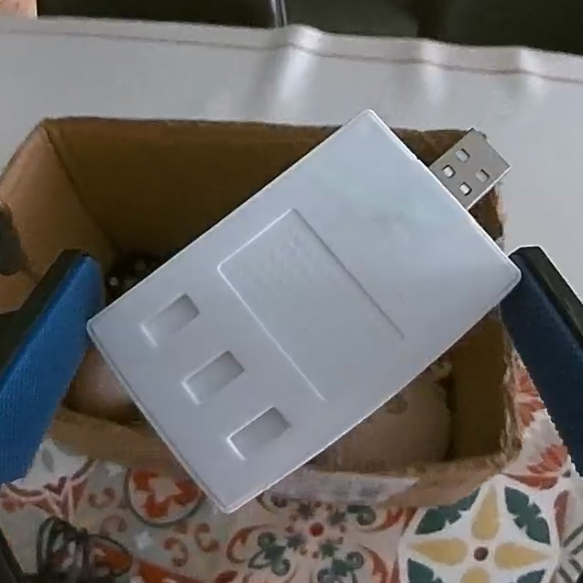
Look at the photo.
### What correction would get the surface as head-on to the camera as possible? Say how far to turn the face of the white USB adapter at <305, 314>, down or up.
Turn it down by 3 degrees

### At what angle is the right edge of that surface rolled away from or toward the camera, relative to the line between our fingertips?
Toward the camera by 4 degrees

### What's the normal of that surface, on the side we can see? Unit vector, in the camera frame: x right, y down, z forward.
(-0.08, -0.09, -0.99)

